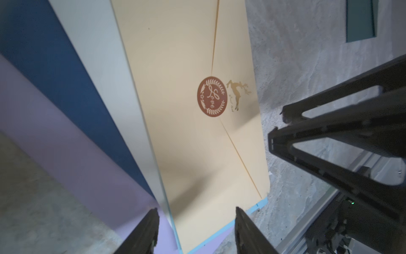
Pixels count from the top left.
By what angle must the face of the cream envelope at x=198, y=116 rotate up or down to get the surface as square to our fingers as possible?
turn it 19° down

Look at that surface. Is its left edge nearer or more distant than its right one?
nearer

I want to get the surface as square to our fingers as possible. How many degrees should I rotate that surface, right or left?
turn it 27° left

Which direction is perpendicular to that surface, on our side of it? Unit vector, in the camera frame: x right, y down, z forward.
[0.47, 0.09, -0.88]

